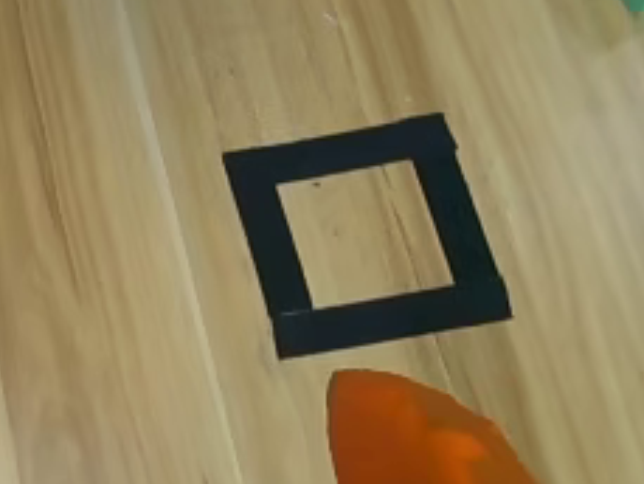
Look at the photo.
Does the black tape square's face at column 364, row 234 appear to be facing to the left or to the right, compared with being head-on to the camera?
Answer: right
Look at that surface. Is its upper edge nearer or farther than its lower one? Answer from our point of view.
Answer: farther
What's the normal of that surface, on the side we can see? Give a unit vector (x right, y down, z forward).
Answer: [0.19, -0.40, -0.90]
